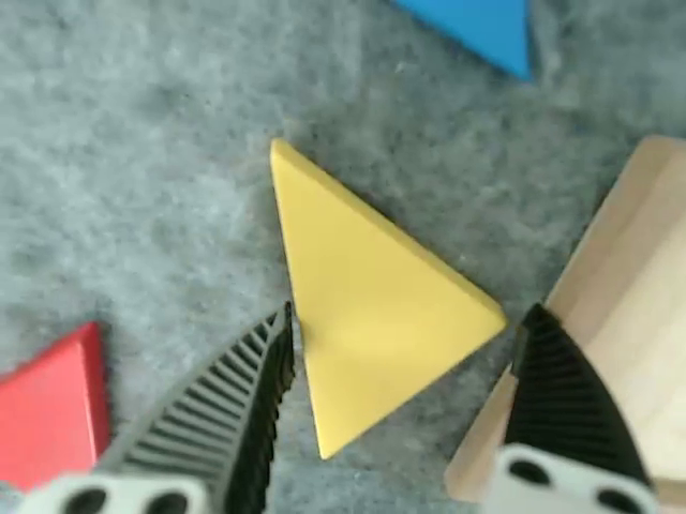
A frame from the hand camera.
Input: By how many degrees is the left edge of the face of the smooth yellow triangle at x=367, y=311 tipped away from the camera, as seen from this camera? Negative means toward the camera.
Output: -3
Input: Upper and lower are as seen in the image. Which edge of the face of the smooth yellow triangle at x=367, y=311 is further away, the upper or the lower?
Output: The lower edge
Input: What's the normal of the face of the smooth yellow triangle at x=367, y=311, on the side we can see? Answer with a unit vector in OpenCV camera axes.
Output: [0.00, 0.54, -0.84]
